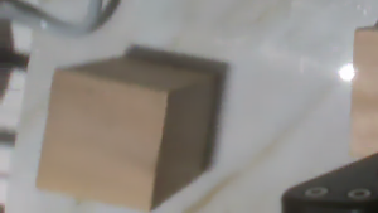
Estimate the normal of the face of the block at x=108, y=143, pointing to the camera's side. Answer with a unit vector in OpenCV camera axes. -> x=-0.44, y=0.16, z=-0.88
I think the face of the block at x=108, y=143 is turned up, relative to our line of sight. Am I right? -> no
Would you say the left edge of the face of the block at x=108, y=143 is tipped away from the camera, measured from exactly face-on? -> yes
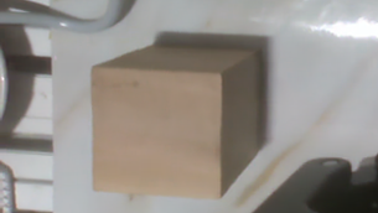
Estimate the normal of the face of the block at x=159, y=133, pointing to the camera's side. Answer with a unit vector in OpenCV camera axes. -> x=-0.40, y=0.25, z=-0.88
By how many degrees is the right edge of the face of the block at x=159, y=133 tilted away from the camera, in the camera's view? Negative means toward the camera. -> -27
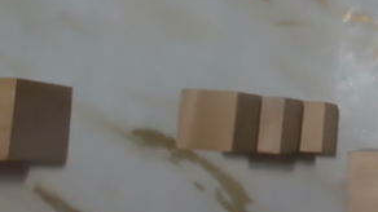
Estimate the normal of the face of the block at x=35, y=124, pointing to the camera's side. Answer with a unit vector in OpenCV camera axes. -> x=0.89, y=0.03, z=-0.45
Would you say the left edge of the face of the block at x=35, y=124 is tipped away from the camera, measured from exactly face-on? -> no
